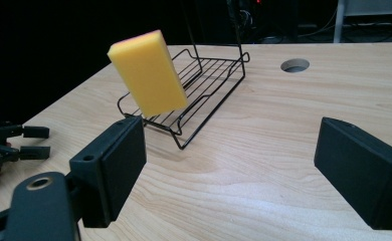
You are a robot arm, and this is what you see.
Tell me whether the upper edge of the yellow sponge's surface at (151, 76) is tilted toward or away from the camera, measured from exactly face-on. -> Toward
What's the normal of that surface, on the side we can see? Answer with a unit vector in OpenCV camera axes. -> (0.03, 0.62, -0.78)
